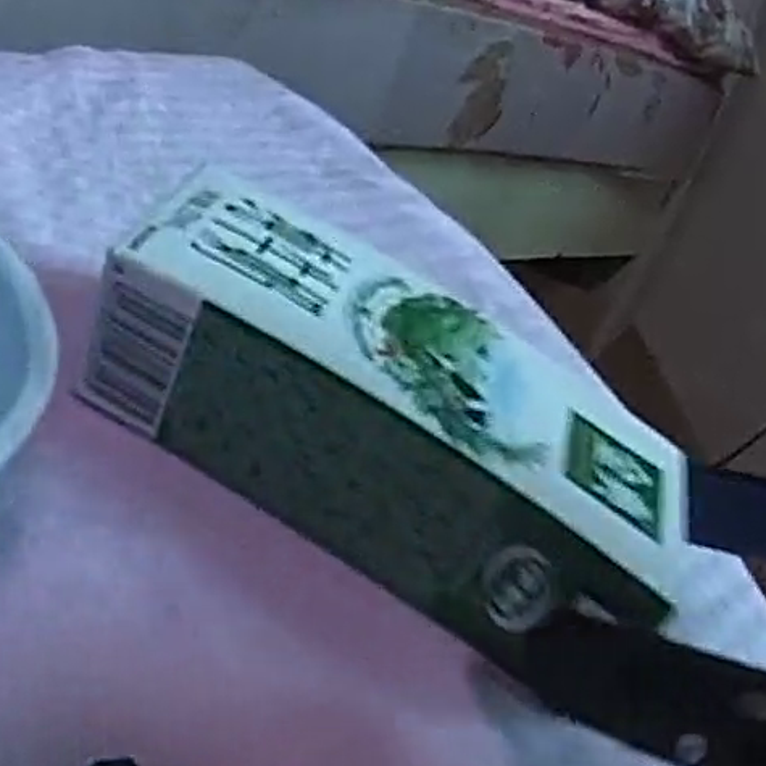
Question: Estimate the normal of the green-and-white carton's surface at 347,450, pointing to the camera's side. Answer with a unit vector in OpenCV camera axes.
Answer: [-0.23, 0.46, -0.86]

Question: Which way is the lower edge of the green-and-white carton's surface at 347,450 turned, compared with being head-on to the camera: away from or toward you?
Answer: away from me

